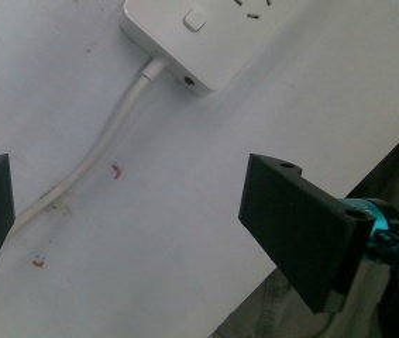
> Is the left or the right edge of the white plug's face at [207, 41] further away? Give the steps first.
Normal (right, down, forward): x=0.29, y=0.08, z=-0.95
Result: Right.
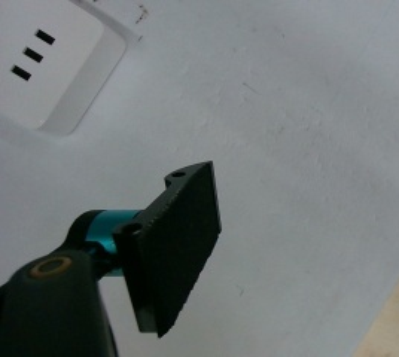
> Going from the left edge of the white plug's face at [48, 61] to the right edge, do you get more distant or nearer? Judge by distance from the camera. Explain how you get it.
Normal (right, down, forward): x=-0.26, y=0.01, z=-0.96
Result: Nearer.
